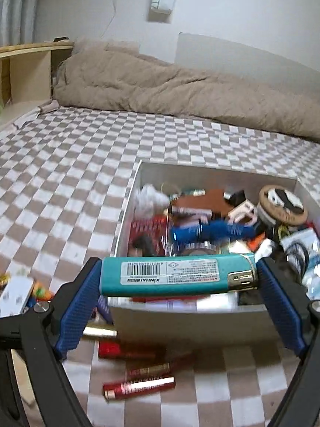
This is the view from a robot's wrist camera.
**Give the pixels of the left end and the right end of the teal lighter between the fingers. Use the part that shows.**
(99,279) and (257,268)

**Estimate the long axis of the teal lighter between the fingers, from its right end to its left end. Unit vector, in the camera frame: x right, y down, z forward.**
[-1.00, 0.04, -0.02]

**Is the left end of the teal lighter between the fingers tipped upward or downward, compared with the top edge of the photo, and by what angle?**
Down by 4 deg

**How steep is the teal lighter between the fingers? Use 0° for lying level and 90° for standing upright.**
6 deg

